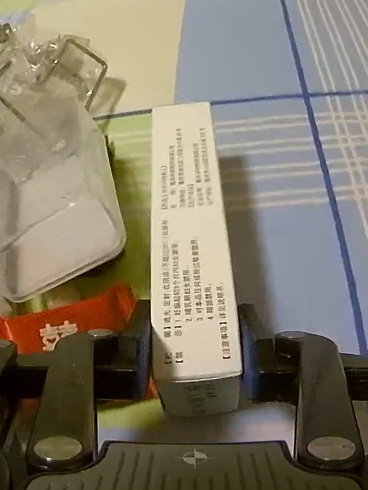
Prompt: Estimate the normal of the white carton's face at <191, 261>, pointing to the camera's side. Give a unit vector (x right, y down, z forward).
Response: (-0.11, -0.58, -0.81)

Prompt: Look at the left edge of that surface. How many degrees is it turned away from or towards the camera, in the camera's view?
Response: 6 degrees away

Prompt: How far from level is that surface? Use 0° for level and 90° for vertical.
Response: 4 degrees

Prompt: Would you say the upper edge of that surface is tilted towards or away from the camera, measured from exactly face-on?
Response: away

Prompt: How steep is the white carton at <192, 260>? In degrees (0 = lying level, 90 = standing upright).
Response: 3 degrees

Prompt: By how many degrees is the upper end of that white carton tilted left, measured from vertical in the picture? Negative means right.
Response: 4

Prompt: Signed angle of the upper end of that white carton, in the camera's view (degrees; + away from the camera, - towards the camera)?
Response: 38

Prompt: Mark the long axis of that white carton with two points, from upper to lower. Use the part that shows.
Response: <182, 104> and <203, 415>

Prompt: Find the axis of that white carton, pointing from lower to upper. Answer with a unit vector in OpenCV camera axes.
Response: (-0.04, -0.81, 0.58)

